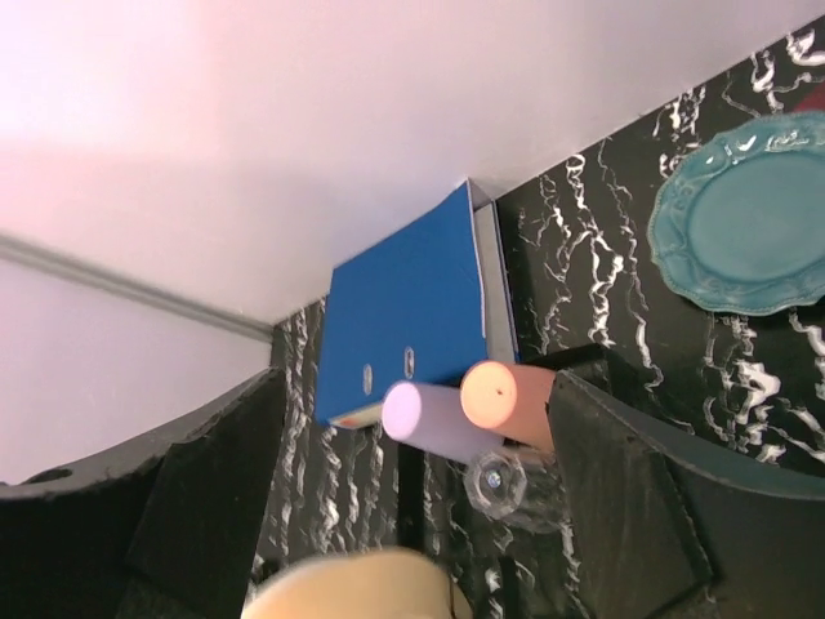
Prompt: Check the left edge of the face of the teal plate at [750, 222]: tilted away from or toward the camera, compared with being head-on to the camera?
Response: away from the camera

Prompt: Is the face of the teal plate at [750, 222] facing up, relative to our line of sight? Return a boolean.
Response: true

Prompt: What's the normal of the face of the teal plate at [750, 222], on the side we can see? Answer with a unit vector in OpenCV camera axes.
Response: (-0.68, -0.33, -0.66)

